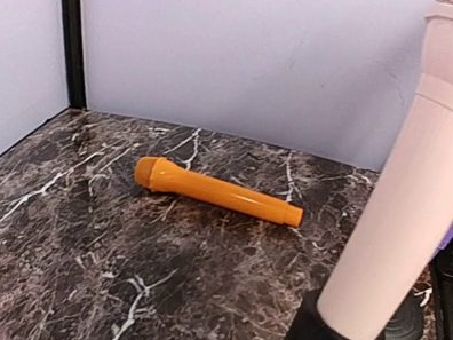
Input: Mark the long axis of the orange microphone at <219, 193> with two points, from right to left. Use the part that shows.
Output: <301, 219> and <135, 168>
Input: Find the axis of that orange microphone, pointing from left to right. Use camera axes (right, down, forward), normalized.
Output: [0.95, 0.28, -0.16]
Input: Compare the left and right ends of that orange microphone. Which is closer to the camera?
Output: right
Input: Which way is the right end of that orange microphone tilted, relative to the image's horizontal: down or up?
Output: down
